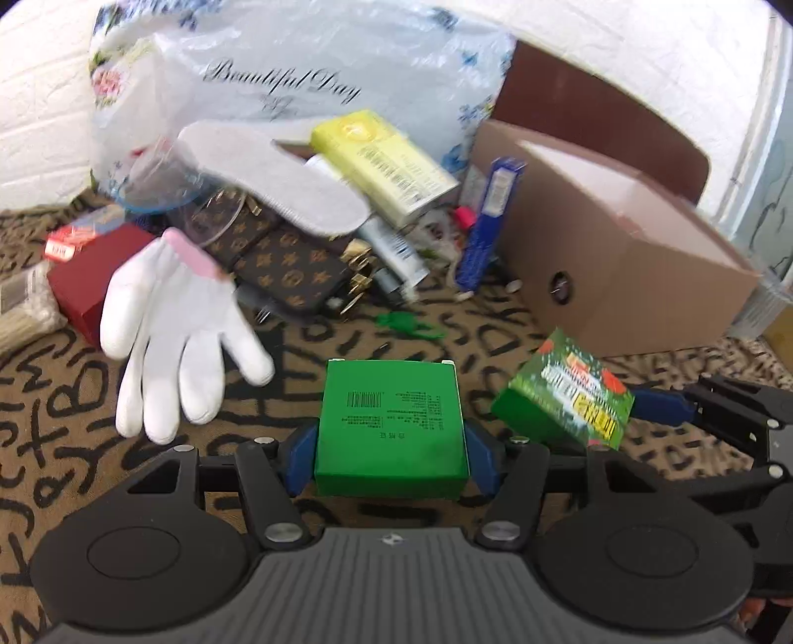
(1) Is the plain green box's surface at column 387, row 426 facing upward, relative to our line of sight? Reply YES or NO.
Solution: YES
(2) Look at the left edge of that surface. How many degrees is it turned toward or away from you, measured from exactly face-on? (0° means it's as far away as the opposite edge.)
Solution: 4 degrees away
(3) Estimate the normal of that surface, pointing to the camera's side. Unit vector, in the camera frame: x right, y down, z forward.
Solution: x=-0.04, y=-0.69, z=-0.72
